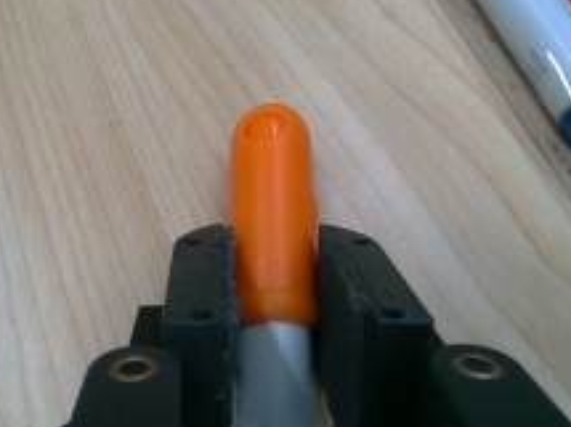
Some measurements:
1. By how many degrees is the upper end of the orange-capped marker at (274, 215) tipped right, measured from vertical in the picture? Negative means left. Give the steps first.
Ends: upper (269, 104); lower (278, 326)
Result: -2
